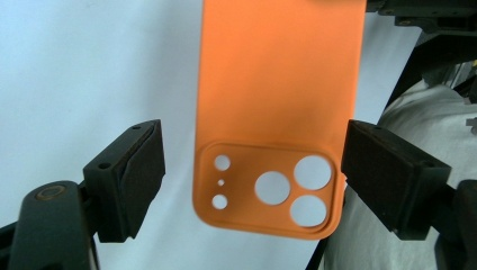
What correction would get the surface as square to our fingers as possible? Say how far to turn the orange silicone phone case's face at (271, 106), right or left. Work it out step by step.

Normal (right, down, forward): (-0.06, 0.10, -0.99)
Fingers: (0.00, -0.30, 0.95)
Result: turn it 4° right

